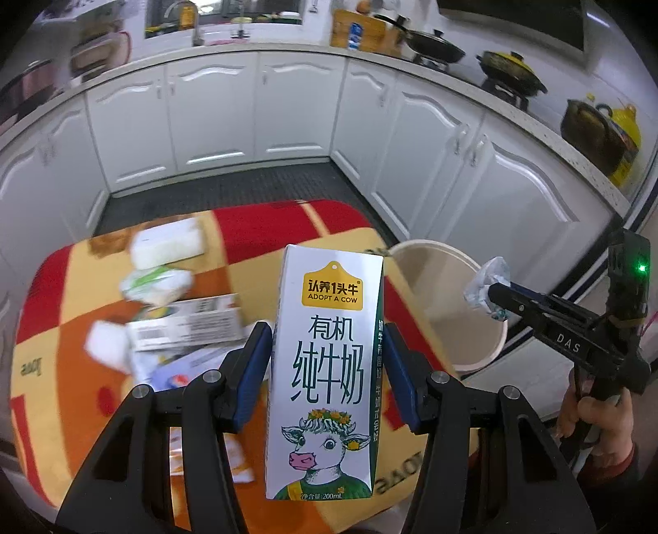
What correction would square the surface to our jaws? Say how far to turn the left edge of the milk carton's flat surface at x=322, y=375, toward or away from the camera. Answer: turn it away from the camera by 5°
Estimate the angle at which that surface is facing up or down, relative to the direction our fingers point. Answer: up by 42°
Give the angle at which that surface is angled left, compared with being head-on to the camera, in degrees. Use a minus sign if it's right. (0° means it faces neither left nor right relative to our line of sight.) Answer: -6
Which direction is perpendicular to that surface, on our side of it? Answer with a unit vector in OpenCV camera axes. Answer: x=0.12, y=-0.46, z=-0.88
